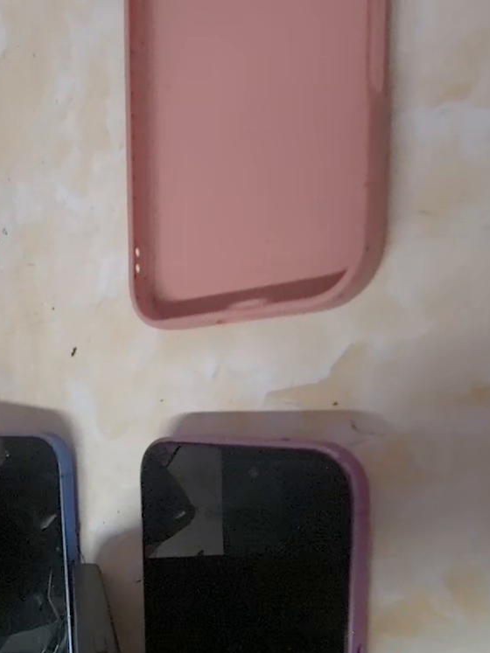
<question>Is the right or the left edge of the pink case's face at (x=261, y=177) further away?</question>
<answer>Left.</answer>
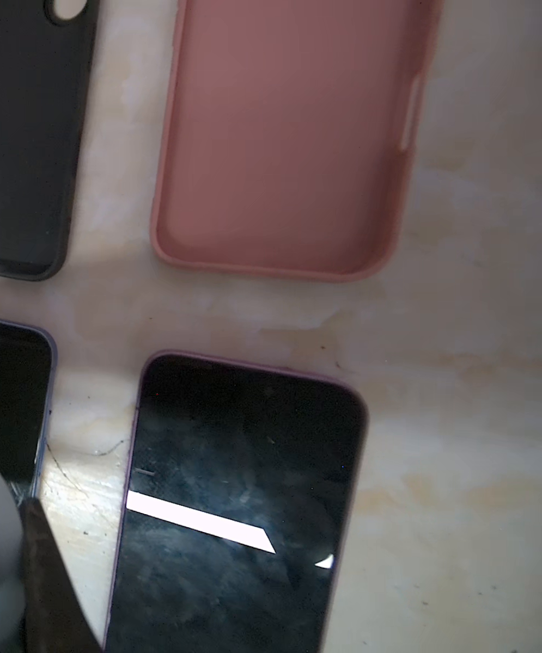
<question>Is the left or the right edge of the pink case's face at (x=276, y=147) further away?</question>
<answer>Right.</answer>
